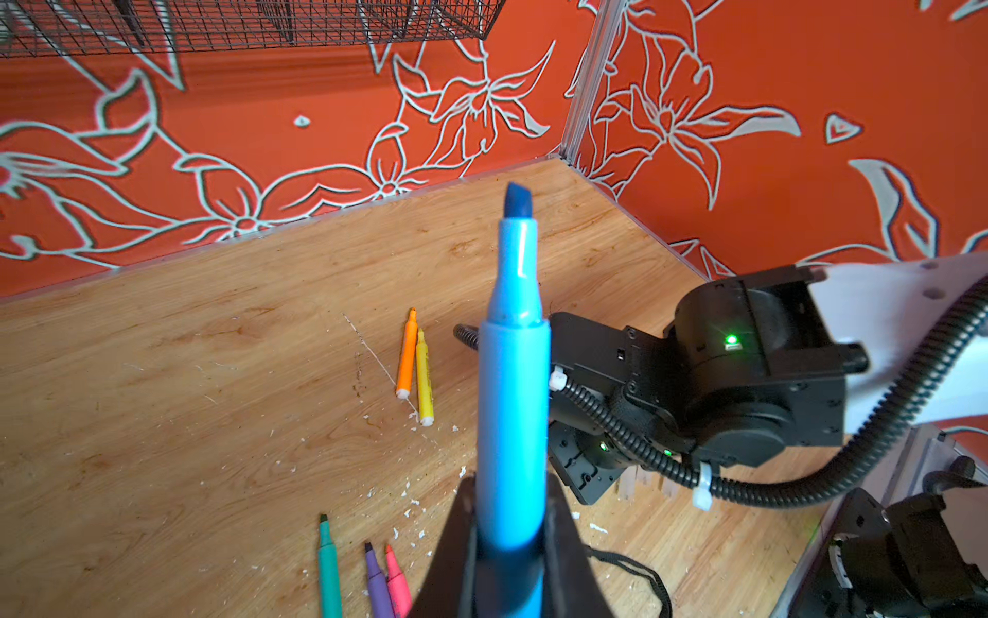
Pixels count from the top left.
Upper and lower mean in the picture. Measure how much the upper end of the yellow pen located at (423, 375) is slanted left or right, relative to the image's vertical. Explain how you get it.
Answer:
Ends: upper (420, 327); lower (427, 426)
Result: Left by 4°.
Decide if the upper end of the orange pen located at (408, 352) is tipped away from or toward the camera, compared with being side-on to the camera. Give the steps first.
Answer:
Ends: upper (414, 307); lower (401, 399)
Axis, lower to upper (right, down, forward): (-0.03, -0.78, 0.62)
Result: Away from the camera.
